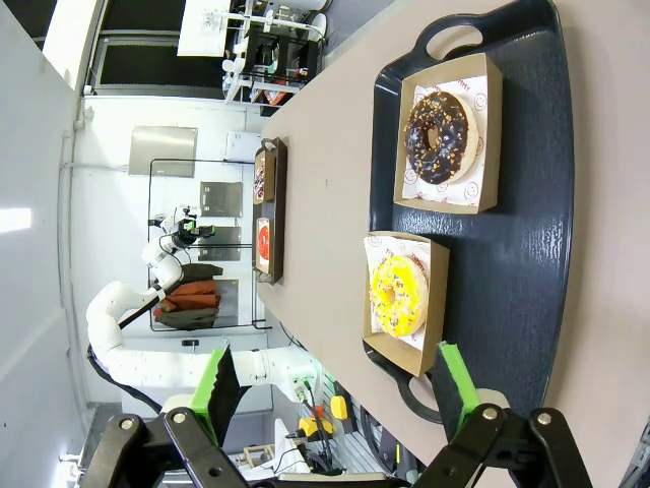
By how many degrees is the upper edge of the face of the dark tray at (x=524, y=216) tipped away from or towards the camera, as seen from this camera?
4° away from the camera

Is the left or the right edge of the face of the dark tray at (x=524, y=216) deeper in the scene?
The left edge

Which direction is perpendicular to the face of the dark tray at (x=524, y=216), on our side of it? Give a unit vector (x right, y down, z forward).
(-0.91, 0.00, -0.41)

